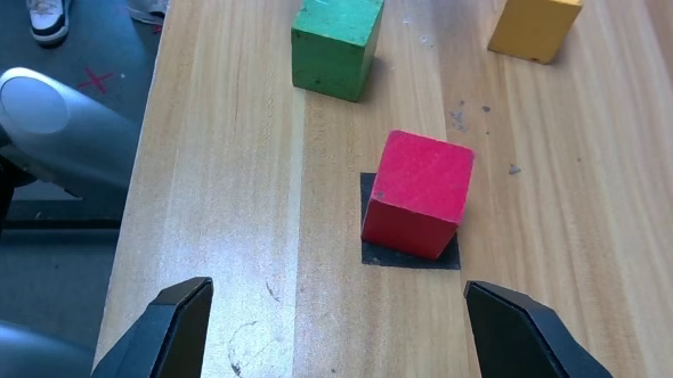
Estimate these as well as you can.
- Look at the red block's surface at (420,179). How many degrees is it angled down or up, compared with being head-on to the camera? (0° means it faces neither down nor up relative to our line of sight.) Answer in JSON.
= {"direction": "up", "degrees": 34}
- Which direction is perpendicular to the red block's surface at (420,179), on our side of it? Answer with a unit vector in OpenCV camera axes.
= [0.05, -0.53, -0.85]
